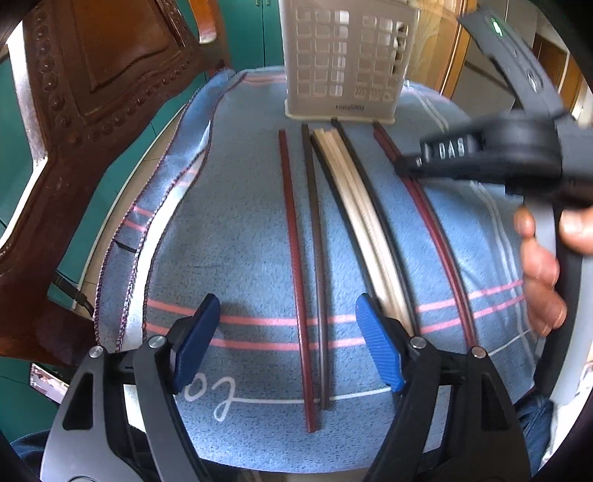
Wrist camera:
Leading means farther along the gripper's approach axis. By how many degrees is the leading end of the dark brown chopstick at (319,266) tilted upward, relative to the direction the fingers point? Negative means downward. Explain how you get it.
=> Ends: upper (304,123); lower (325,409)
Axis, lower to upper (right, down, forward): [-0.02, -0.85, 0.52]
Fingers: [-0.05, -0.27, 0.96]
Result: 43
